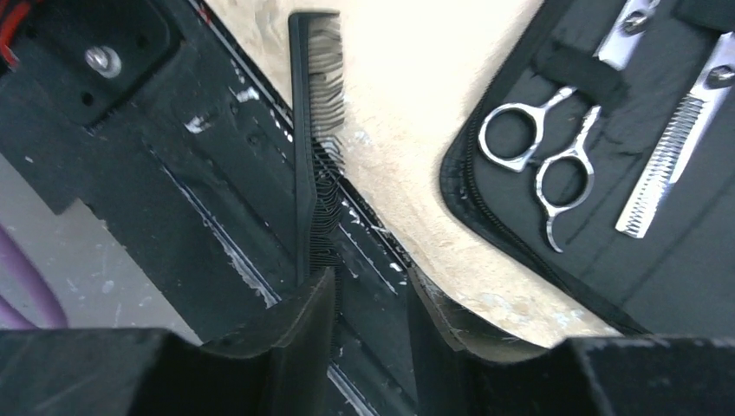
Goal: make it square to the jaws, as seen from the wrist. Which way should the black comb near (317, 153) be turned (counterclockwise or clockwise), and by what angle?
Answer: Turn it 2° counterclockwise.
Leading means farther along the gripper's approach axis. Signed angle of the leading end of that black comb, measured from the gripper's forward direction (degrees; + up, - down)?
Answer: 50
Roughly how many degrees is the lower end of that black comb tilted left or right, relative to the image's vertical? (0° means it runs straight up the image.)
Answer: 1° left.
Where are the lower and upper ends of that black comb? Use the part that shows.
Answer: (315, 283) and (319, 10)
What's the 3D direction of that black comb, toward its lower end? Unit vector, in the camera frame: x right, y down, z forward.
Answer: x=-0.03, y=0.99, z=0.10
